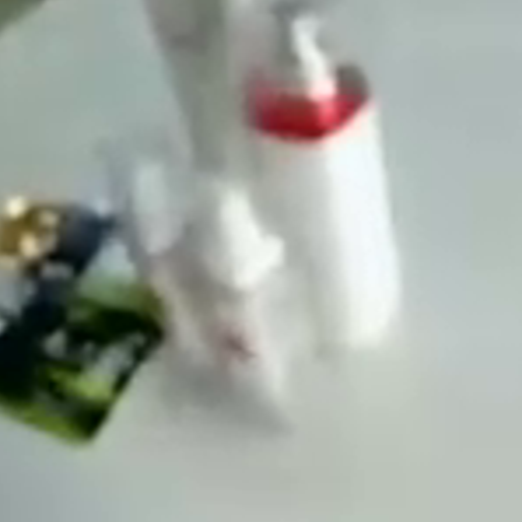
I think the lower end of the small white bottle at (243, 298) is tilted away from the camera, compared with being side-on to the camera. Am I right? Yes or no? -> yes
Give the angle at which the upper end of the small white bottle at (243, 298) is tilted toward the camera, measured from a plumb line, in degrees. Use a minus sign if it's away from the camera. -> -5
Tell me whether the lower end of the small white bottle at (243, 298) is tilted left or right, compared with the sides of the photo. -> right
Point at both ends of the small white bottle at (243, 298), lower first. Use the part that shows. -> (270, 417) and (214, 178)
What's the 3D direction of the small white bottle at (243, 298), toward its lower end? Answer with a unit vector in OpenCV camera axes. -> (0.17, 0.80, 0.57)
